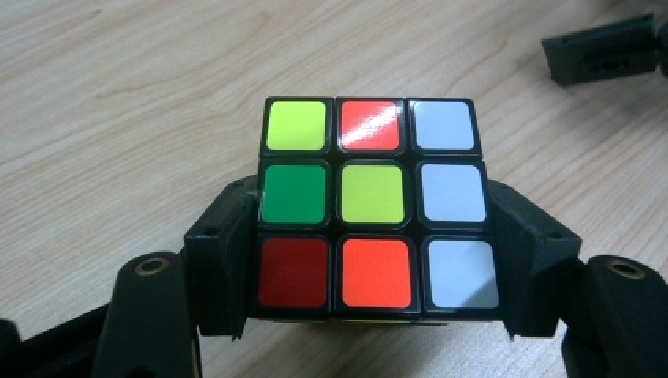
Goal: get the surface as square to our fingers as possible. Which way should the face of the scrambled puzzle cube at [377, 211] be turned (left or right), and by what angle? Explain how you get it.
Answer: Normal (right, down, forward): (-0.02, -0.37, -0.93)
Fingers: (0.00, -0.30, 0.95)
Result: Turn it 1° right.
